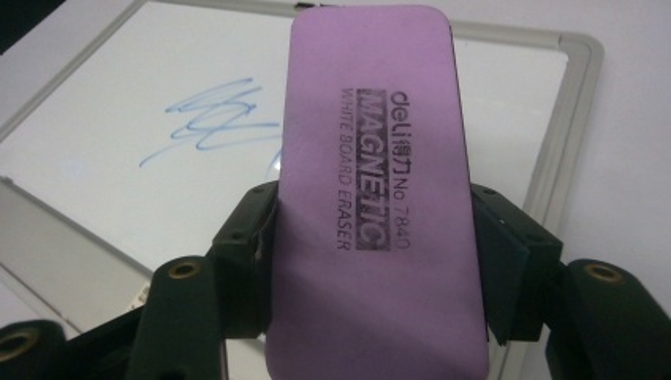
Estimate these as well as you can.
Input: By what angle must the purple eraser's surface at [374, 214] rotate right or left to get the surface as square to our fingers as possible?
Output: Turn it right by 4°.
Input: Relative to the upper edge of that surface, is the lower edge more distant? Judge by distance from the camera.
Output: No.
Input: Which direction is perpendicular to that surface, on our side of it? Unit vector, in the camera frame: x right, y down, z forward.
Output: [-0.05, -0.27, -0.96]
